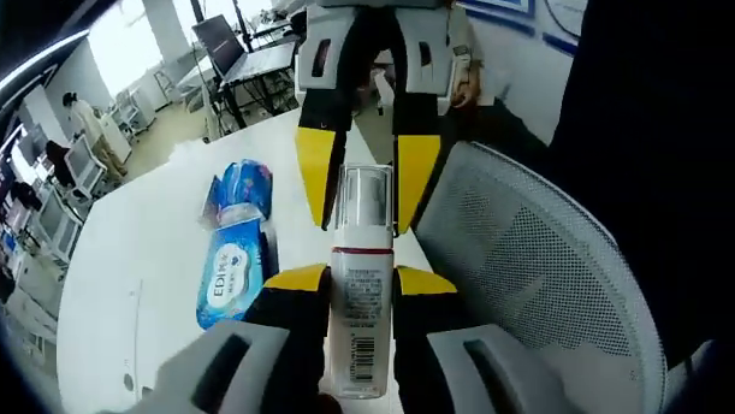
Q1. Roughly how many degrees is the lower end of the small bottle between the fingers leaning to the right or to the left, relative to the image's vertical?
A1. 1° left.

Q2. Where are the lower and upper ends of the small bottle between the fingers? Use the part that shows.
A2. (360,398) and (363,165)

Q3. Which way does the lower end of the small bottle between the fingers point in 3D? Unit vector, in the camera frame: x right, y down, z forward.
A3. [0.00, 0.95, -0.32]

